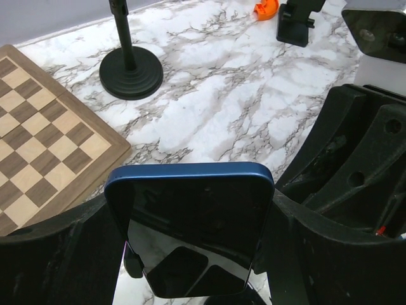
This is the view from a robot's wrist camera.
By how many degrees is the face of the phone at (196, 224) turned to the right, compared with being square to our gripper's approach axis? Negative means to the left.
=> 1
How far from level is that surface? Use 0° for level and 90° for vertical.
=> 61 degrees.
